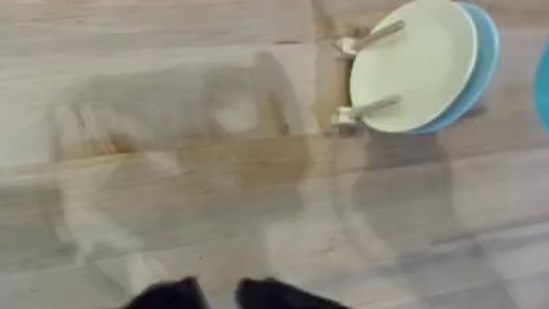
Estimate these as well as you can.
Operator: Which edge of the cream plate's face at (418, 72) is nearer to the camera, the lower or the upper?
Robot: lower
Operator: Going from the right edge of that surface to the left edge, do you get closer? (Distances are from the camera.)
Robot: no
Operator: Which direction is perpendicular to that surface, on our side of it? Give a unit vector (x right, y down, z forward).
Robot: [-0.70, -0.15, -0.69]
